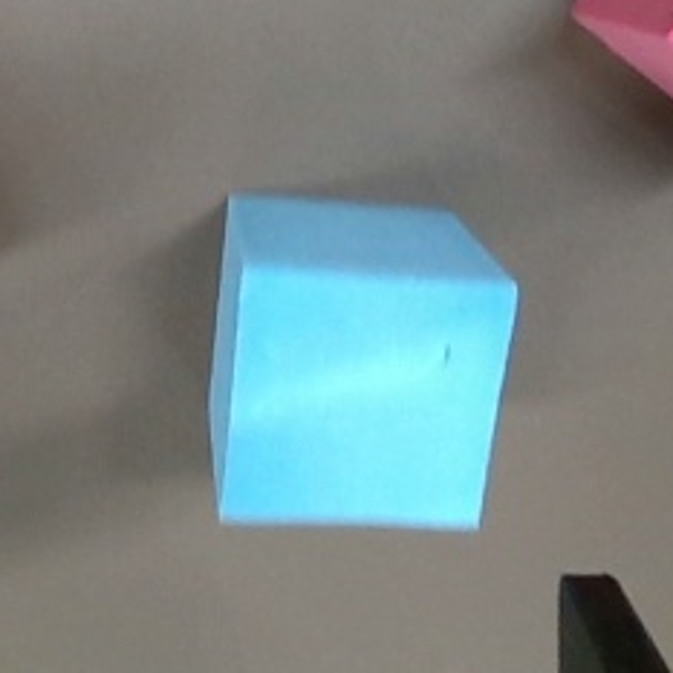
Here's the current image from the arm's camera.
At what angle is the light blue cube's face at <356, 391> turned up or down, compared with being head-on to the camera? down by 25°
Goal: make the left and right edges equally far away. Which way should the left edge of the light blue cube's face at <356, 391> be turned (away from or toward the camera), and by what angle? turn it away from the camera by 11°
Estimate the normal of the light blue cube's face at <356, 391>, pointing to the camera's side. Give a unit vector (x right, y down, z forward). x=0.15, y=0.37, z=-0.92
